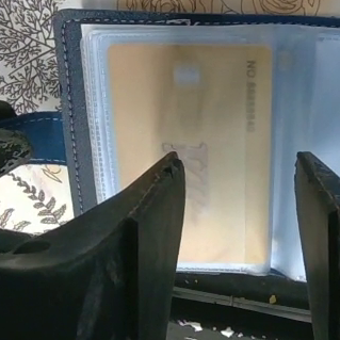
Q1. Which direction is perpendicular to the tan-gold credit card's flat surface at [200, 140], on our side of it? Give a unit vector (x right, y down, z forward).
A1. x=-0.22, y=0.47, z=-0.85

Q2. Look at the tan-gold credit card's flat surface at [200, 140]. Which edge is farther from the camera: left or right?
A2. the left edge

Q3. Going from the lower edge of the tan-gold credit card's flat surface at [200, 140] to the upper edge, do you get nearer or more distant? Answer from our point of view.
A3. nearer

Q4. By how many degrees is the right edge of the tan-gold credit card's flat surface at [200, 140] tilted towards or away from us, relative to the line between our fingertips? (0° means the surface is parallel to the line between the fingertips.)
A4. 4° towards us

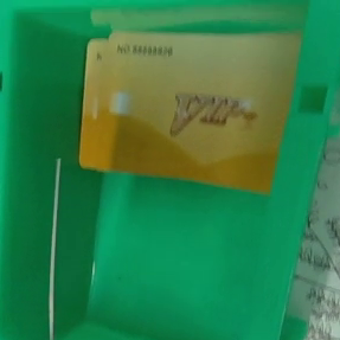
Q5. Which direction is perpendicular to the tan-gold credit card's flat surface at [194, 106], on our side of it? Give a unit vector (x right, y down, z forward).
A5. x=-0.41, y=0.06, z=-0.91

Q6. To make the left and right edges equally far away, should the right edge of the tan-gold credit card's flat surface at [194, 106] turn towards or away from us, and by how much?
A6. turn it 22° away from us

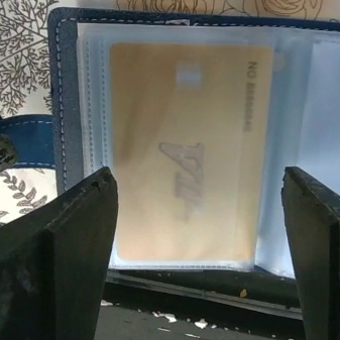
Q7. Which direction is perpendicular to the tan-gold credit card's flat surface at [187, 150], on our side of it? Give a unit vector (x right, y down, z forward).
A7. x=-0.02, y=0.45, z=-0.89

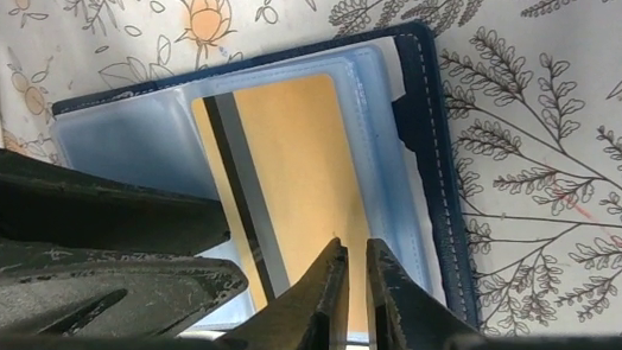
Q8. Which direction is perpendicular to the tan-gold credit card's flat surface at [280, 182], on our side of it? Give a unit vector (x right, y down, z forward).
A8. x=-0.48, y=0.31, z=-0.82

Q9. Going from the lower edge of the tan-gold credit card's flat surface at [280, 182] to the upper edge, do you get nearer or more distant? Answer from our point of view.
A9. nearer

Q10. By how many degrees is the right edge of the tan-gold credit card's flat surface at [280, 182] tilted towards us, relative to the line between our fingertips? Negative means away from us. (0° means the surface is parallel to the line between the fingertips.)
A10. 23

